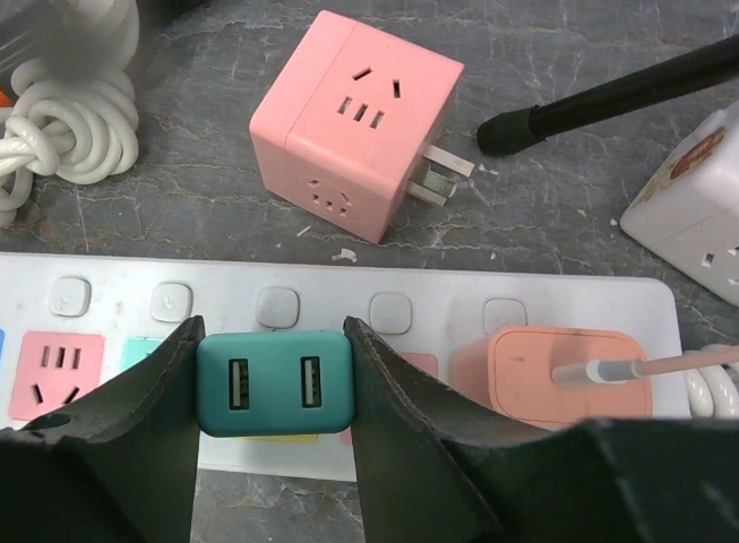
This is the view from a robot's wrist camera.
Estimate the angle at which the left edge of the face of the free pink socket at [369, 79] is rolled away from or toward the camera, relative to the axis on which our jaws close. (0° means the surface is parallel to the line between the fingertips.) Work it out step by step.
Normal (right, down, forward): x=0.08, y=-0.25, z=-0.96
Line between the fingertips: x=0.99, y=0.00, z=0.17
Result: Away by 5 deg.
